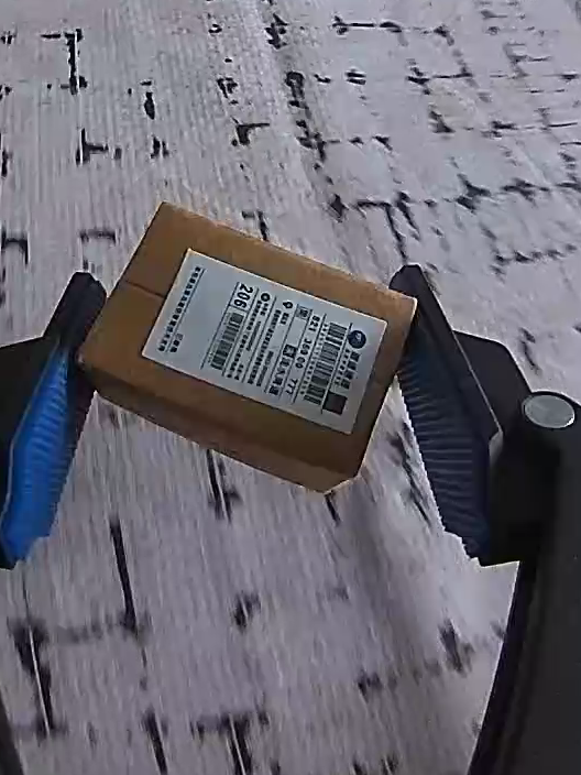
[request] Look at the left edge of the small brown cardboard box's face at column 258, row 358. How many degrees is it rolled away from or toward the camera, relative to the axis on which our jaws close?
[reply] Toward the camera by 2 deg.
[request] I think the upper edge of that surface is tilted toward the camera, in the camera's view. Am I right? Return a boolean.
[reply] False
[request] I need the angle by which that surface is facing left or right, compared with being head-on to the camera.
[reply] Right by 4 deg.
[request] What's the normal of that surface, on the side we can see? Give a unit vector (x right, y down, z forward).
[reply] x=0.11, y=-0.21, z=-0.97
